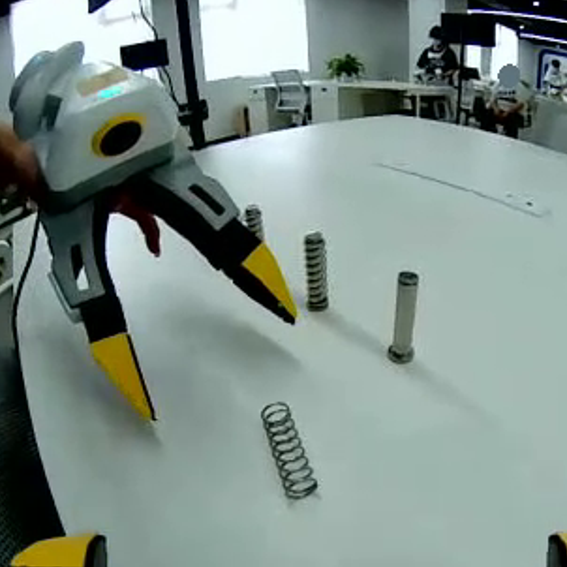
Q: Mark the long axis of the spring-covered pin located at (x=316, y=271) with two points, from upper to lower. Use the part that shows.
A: (x=314, y=232) and (x=318, y=310)
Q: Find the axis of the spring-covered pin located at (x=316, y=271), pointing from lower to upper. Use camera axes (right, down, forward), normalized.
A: (-0.09, -0.85, -0.51)
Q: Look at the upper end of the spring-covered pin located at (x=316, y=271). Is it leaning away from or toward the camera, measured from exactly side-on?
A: toward
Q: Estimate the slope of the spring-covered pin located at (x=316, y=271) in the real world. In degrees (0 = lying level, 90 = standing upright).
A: 89°
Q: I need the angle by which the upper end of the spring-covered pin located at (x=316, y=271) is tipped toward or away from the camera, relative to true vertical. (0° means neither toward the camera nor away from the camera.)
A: 0°
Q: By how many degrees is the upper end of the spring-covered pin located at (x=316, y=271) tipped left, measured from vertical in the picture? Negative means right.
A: 3
